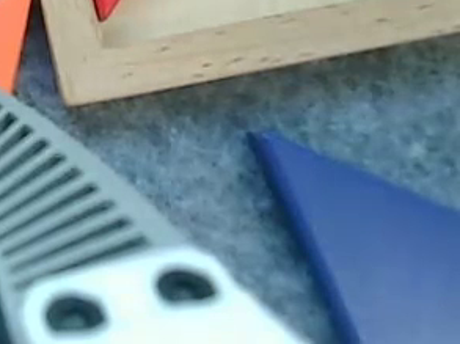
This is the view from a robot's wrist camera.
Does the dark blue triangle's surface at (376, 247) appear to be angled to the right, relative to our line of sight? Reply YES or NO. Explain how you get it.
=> Normal (right, down, forward): (0.28, 0.05, -0.96)
Result: YES
